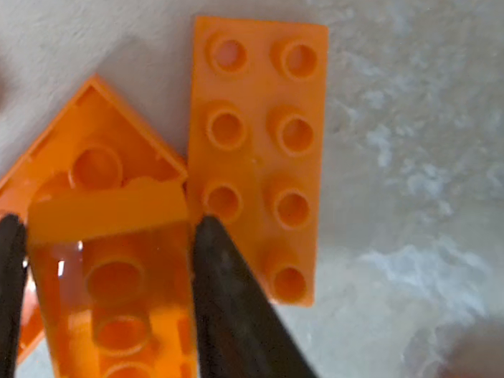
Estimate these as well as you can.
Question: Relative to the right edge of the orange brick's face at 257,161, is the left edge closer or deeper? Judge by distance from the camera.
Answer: Closer

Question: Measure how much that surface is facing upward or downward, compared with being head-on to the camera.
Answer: 16 degrees downward

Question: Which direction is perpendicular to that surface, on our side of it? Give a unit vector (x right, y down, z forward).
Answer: (0.24, 0.32, -0.92)

